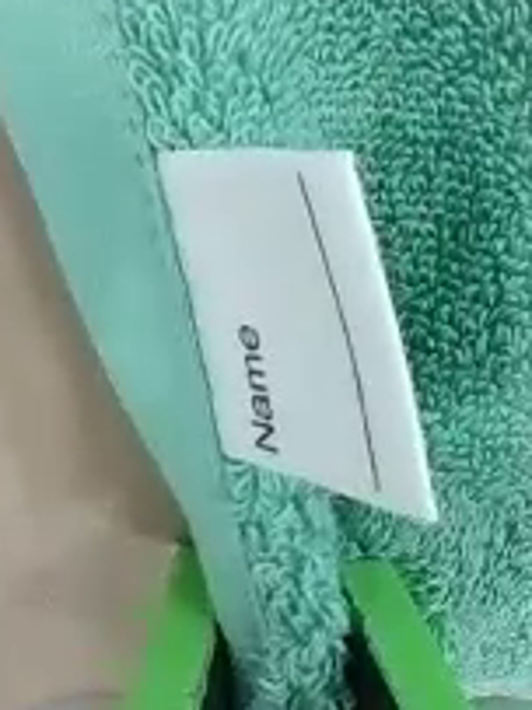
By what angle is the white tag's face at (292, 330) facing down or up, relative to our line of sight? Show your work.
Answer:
Normal (right, down, forward): [-0.46, 0.42, -0.78]
Result: 27 degrees down
